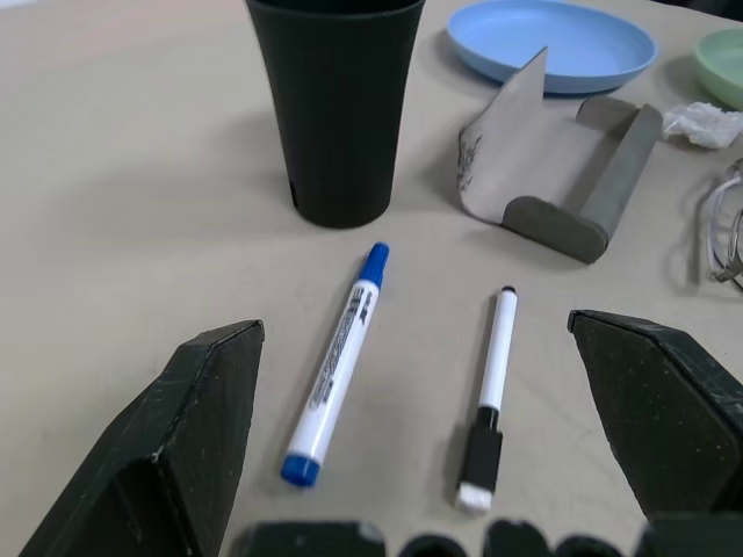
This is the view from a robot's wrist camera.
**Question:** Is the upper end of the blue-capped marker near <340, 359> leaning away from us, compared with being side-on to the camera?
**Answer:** Yep

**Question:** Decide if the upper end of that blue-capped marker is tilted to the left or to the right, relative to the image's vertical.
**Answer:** Right

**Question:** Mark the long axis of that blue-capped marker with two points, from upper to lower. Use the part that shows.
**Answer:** <383, 243> and <294, 484>

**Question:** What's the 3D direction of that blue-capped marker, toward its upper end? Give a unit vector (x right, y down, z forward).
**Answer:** (0.27, -0.73, 0.63)

